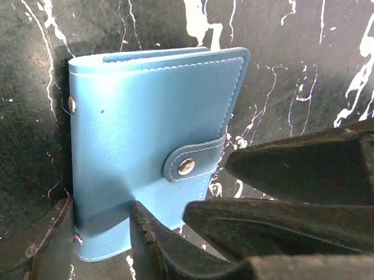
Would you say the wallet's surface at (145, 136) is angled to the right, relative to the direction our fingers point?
Yep.
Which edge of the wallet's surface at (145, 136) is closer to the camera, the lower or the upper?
The upper edge.
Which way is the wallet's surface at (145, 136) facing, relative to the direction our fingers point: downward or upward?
Upward.
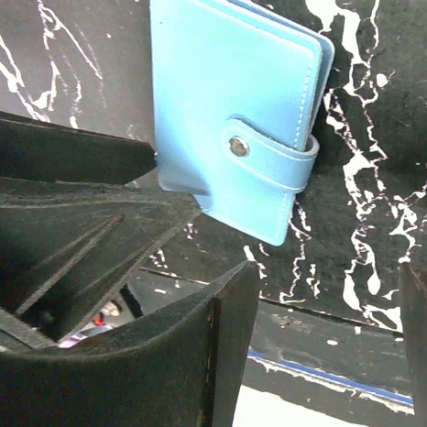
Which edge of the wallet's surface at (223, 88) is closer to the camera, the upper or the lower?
The upper edge.
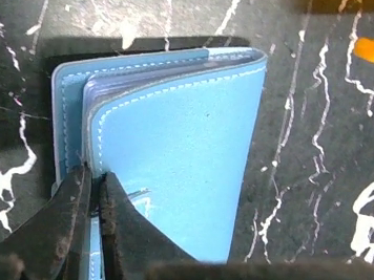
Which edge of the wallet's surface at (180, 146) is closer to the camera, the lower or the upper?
The upper edge.
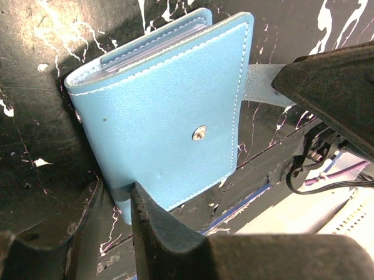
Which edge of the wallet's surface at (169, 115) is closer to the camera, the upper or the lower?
The upper edge.
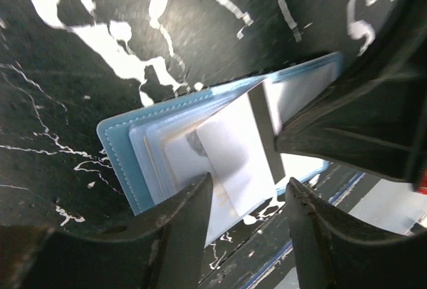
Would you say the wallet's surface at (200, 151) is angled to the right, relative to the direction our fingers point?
Yep.
